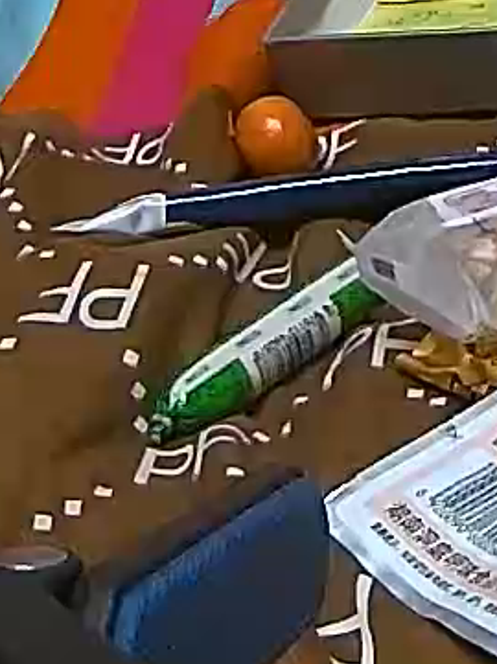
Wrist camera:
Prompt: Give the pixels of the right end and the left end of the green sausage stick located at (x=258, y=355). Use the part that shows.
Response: (x=369, y=279) and (x=149, y=432)

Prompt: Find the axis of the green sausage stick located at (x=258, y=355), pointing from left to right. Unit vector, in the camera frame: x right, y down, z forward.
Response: x=0.73, y=-0.48, z=0.49

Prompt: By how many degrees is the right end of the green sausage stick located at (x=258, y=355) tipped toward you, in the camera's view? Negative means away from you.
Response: -29

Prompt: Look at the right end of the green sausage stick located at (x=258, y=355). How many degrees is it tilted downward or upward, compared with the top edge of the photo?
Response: 35° upward

